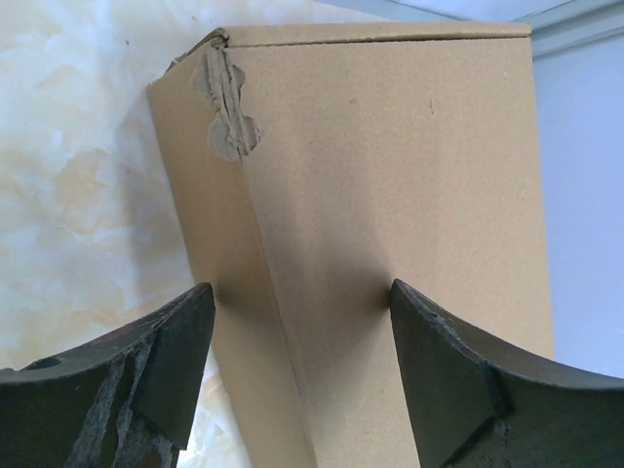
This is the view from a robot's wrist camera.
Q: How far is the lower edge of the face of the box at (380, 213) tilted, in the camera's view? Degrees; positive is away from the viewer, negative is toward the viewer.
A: 6
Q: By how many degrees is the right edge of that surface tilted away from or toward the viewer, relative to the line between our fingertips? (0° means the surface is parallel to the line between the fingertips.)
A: away by 33°
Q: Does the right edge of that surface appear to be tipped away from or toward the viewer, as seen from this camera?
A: away
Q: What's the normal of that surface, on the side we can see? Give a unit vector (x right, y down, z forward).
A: (0.55, 0.11, -0.83)
